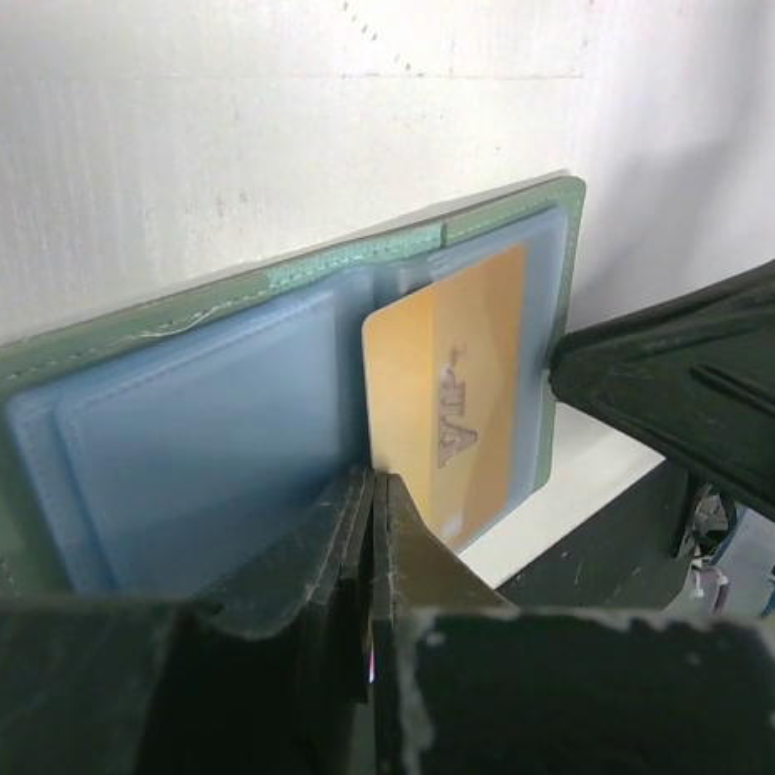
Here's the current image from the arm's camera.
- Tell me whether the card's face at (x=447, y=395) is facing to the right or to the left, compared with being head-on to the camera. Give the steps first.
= Normal (right, down, forward): x=0.70, y=0.34, z=-0.62
Result: to the right
